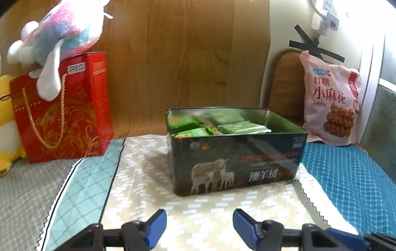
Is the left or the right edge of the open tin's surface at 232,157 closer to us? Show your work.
Normal (right, down, forward): x=0.22, y=0.32, z=-0.92
Result: Left
